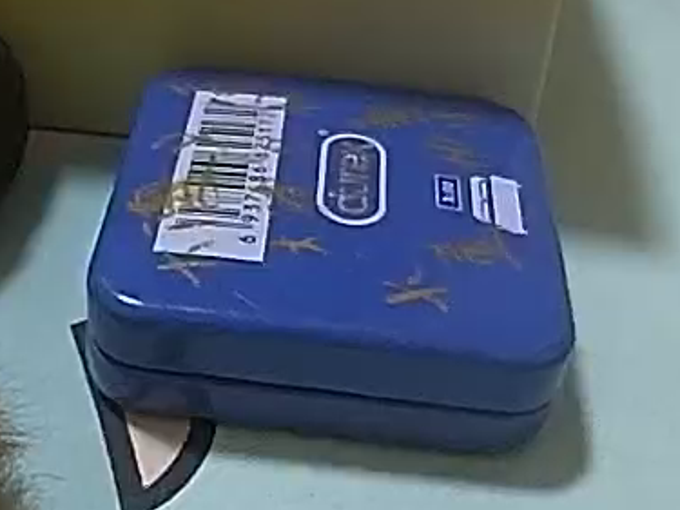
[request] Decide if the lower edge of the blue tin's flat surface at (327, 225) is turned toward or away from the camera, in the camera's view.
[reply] Toward
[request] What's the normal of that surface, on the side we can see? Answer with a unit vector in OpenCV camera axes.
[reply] (0.11, -0.75, -0.65)
